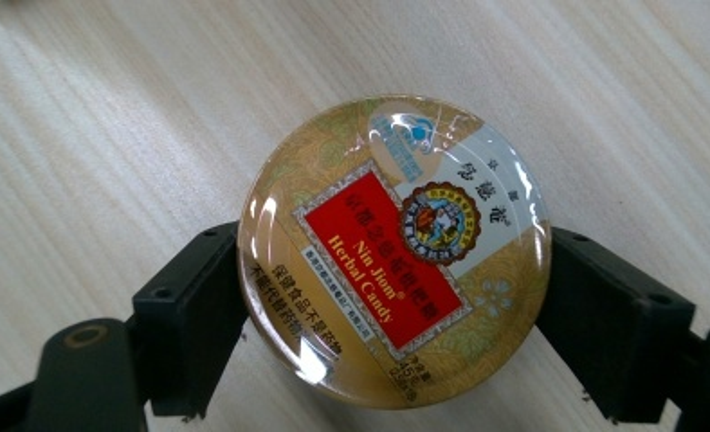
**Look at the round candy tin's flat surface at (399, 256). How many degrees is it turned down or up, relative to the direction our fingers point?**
up by 17 degrees

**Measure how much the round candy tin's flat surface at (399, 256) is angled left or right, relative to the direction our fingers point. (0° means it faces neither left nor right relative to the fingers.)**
right by 1 degree

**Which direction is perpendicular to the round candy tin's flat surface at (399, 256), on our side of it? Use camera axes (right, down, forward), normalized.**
(0.05, 0.02, -1.00)

